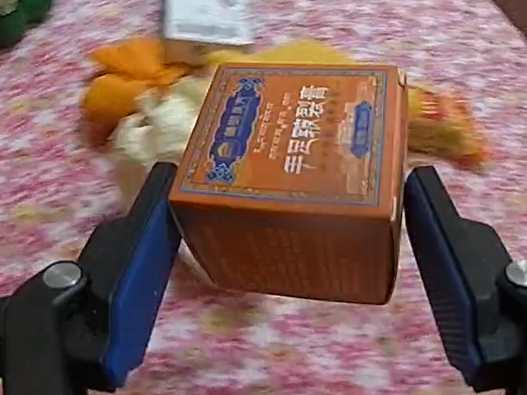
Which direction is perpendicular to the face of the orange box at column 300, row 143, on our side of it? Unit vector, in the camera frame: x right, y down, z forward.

(-0.17, -0.51, -0.84)

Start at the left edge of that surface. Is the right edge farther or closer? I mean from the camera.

Closer.

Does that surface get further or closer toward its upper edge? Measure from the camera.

Further.

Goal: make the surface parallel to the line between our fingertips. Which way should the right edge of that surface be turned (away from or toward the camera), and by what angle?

Turn it away from the camera by 7°.

